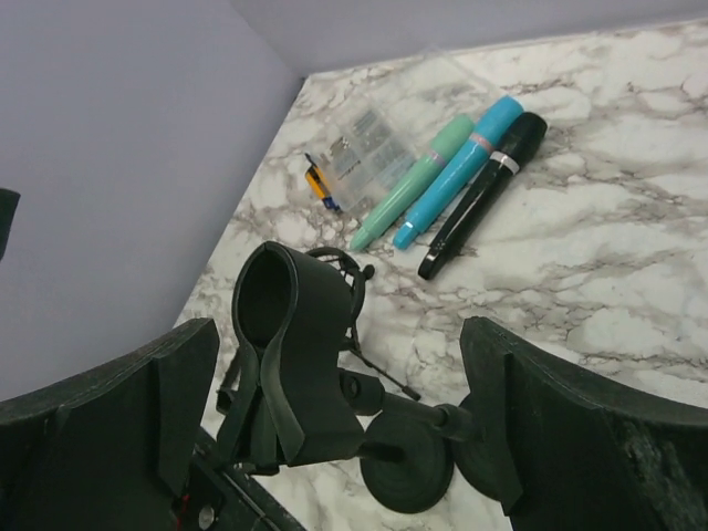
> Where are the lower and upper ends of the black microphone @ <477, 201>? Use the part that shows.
<423, 278> and <537, 115>
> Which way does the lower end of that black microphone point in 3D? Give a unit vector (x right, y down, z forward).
[-0.56, 0.82, 0.07]
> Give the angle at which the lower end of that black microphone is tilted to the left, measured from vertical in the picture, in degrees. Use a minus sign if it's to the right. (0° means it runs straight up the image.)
35
